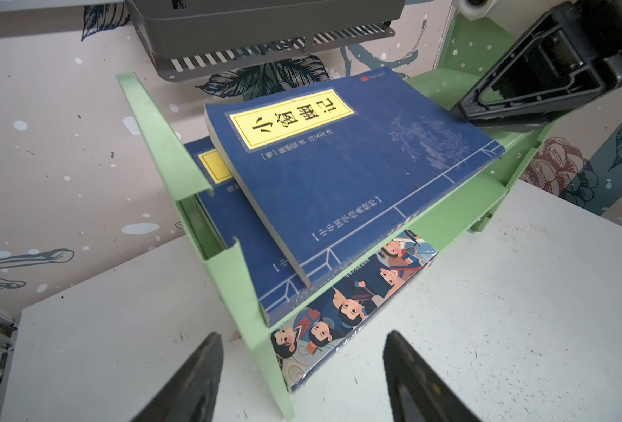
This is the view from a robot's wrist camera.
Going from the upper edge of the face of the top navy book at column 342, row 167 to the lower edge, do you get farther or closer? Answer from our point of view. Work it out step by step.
Normal (right, down, forward): x=0.15, y=-0.57, z=-0.81
Result: Closer.
